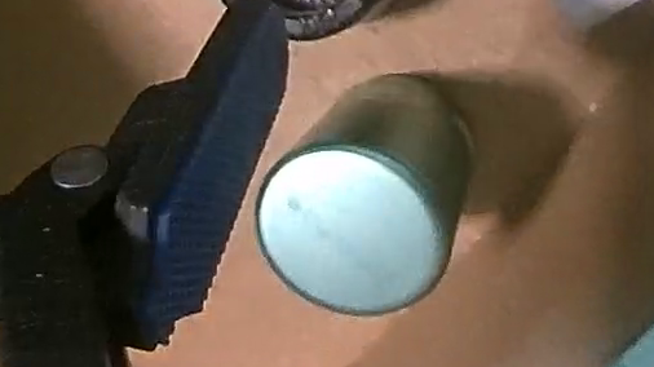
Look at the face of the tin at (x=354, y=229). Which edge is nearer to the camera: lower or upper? the upper edge
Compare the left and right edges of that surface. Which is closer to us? the right edge
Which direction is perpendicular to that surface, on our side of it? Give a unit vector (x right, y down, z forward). x=-0.25, y=0.35, z=-0.90
